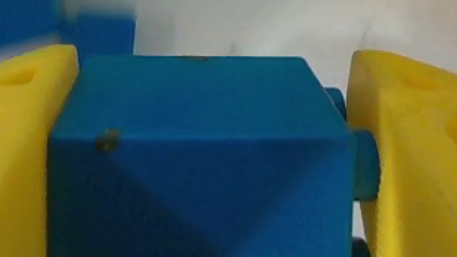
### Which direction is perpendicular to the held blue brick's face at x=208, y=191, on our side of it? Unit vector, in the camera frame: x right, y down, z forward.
x=0.05, y=0.49, z=-0.87

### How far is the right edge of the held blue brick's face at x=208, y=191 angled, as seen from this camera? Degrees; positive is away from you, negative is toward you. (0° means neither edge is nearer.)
1

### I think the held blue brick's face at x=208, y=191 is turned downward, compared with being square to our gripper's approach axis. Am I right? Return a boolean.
False

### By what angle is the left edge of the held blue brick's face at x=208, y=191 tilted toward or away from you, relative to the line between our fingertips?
Toward by 2 degrees

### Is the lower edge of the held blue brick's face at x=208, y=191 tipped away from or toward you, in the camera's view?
Away

